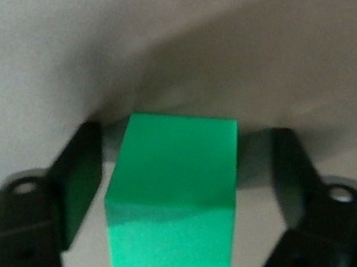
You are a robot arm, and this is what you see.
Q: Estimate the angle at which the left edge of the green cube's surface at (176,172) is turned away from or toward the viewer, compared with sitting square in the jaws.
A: Toward the viewer by 3°
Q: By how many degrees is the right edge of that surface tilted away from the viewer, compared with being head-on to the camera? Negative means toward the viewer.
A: -2
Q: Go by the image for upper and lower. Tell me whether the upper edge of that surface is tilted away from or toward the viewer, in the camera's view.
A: Away from the viewer
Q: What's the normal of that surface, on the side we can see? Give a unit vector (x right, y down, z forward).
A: (-0.03, -0.61, -0.79)
